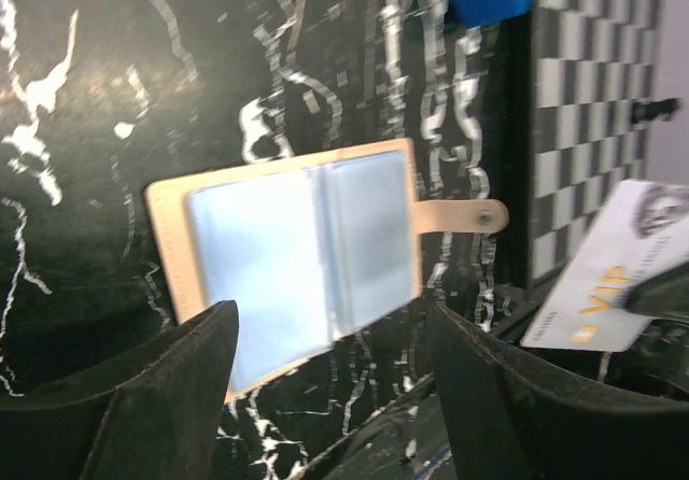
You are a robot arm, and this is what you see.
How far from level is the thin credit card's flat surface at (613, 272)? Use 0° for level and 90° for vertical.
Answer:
45 deg
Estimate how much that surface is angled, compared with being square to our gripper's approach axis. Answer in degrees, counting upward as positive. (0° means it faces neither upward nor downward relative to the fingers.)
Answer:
13
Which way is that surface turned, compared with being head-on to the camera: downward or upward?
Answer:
downward
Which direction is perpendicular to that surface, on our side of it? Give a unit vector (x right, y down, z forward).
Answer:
x=0.06, y=0.56, z=-0.83
